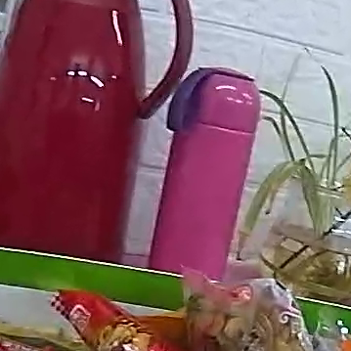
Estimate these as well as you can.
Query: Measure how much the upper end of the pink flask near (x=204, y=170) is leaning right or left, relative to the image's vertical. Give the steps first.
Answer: Ends: upper (x=219, y=67); lower (x=189, y=274)
Result: right by 8 degrees
